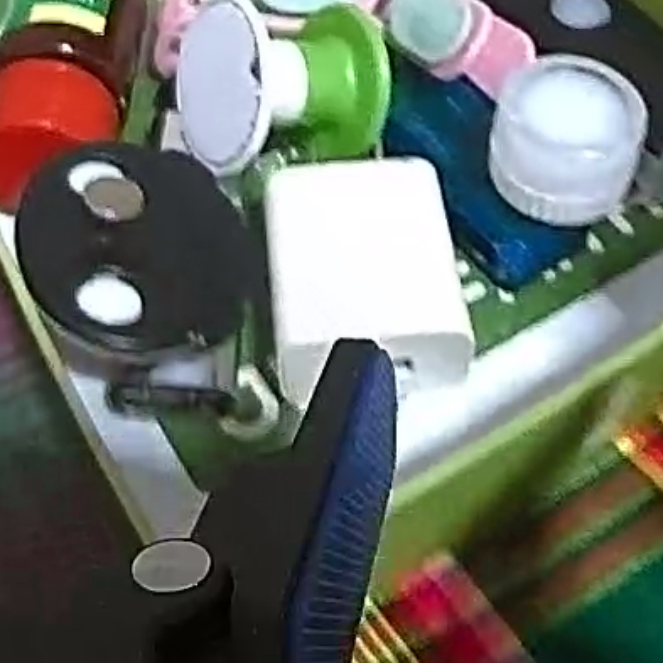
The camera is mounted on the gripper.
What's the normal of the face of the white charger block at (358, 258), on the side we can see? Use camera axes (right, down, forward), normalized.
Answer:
x=0.01, y=-0.56, z=-0.83
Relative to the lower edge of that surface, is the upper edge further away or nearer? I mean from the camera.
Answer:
Further away
